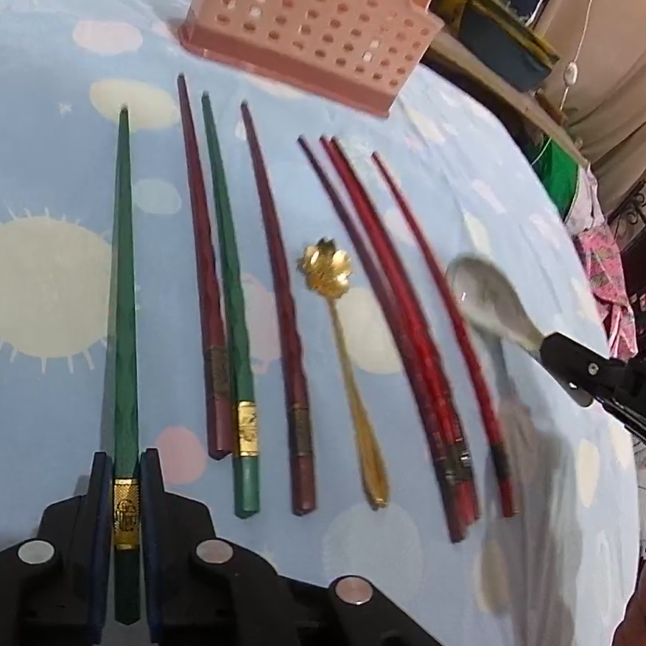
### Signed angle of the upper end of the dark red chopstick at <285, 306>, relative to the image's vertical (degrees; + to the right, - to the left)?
-8

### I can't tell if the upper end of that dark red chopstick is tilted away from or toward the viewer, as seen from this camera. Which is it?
away

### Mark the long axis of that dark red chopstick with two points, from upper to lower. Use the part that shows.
<242, 102> and <304, 514>

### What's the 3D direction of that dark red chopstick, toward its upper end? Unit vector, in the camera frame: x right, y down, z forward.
x=-0.16, y=-0.86, z=0.49

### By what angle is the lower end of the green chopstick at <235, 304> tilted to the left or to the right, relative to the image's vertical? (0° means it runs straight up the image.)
6 degrees right

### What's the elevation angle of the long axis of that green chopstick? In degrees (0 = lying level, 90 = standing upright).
1 degree

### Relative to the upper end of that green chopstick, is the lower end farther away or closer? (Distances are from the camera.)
closer

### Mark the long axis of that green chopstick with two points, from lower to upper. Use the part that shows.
<249, 517> and <203, 94>

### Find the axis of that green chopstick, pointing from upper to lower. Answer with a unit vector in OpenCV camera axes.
x=0.18, y=0.86, z=-0.48

